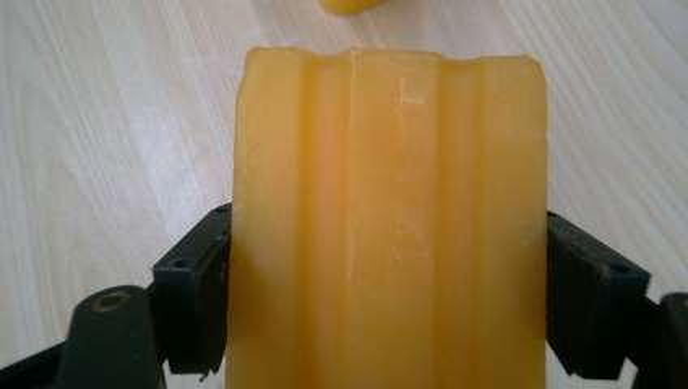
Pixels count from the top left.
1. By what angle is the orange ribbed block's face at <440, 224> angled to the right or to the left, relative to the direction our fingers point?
To the right by 4 degrees.
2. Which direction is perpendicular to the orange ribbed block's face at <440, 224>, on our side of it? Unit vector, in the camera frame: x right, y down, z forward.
(0.07, -0.03, -1.00)
